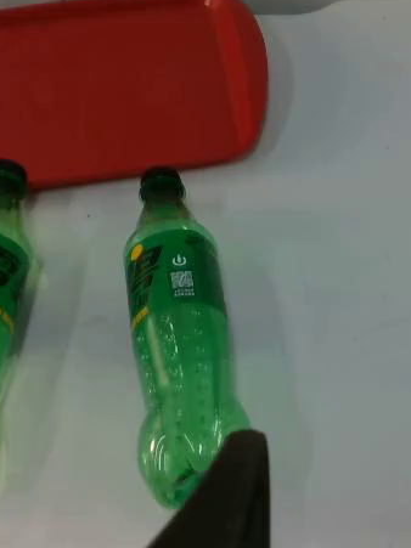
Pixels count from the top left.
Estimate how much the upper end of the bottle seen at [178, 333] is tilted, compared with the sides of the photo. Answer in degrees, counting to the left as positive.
5

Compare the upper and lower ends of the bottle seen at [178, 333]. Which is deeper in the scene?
Upper.

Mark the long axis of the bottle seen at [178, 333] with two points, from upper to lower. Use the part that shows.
[162, 167] and [193, 505]

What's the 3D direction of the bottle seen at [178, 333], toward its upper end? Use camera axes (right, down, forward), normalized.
(-0.10, -0.79, 0.60)

